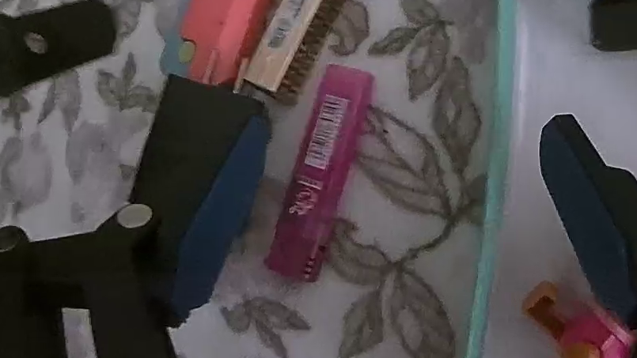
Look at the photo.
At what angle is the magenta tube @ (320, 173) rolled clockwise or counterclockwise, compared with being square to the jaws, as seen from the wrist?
clockwise by 21°
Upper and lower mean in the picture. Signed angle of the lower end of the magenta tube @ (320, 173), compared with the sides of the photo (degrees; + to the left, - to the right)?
18
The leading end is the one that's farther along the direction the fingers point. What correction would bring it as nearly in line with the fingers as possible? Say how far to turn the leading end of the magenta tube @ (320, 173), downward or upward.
turn it downward by 51°
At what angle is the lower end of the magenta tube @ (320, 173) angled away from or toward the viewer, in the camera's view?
away from the viewer by 1°
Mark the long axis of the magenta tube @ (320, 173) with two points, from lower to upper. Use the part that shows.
(286, 279) and (355, 67)
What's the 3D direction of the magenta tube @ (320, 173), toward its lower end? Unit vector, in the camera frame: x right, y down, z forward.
[-0.31, 0.95, 0.02]
